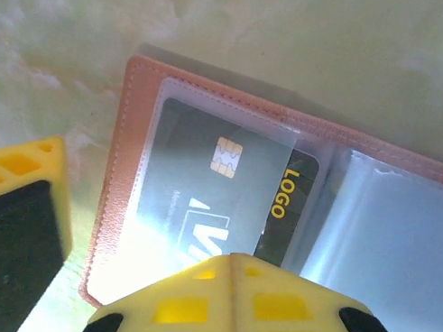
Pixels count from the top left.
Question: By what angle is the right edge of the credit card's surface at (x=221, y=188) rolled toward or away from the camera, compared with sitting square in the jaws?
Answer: Toward the camera by 27 degrees.

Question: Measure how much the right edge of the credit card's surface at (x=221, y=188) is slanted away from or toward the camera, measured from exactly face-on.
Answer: Toward the camera by 28 degrees.

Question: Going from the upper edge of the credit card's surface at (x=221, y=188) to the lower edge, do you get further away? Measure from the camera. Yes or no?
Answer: Yes.

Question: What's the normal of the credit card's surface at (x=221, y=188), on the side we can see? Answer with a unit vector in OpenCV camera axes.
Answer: x=-0.46, y=0.18, z=-0.87

